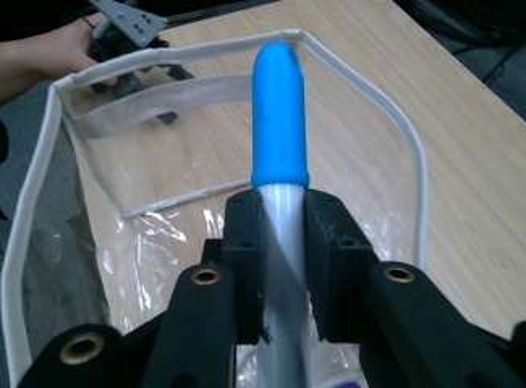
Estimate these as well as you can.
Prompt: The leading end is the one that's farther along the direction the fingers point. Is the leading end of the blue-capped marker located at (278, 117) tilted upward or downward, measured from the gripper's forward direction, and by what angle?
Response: Upward by 55°

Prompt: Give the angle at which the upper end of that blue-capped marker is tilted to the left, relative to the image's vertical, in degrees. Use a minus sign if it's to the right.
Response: 0

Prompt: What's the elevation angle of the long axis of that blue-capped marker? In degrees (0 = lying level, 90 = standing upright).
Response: 13°

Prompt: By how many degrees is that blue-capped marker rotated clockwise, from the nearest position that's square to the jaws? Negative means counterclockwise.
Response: 2

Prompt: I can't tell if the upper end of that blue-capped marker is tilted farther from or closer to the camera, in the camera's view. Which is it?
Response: Farther from the camera

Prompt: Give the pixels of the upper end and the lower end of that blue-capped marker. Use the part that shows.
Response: (278, 42) and (278, 186)

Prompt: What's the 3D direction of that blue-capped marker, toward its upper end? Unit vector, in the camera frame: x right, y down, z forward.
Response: [0.01, -0.95, 0.30]

